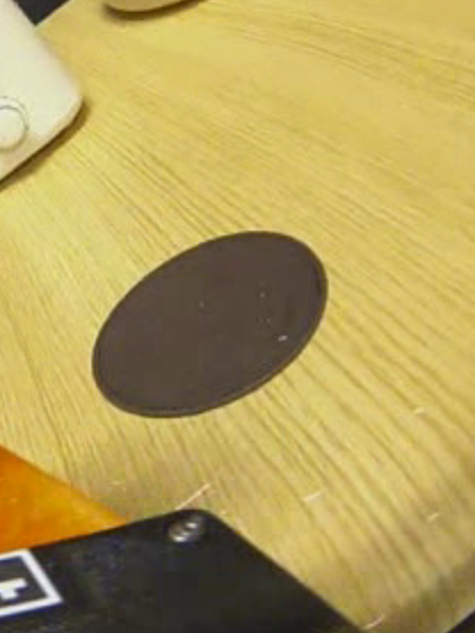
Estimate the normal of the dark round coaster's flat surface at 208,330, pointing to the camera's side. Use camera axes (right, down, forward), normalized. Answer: x=-0.33, y=-0.62, z=-0.72
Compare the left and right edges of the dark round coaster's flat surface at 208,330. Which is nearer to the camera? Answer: Right.
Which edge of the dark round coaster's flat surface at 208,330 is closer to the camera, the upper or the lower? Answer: Lower.
